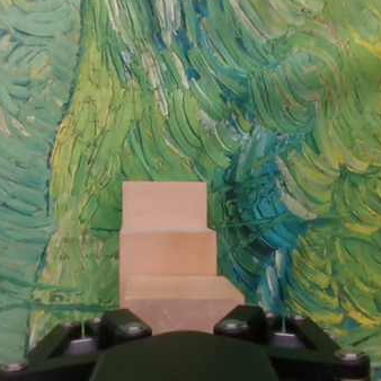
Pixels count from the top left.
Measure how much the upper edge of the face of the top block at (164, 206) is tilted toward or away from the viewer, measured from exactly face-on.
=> Away from the viewer by 4 degrees.
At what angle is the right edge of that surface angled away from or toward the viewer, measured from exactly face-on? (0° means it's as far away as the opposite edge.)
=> Away from the viewer by 4 degrees.
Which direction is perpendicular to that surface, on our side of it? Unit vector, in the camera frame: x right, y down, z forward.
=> [0.12, -0.10, -0.99]
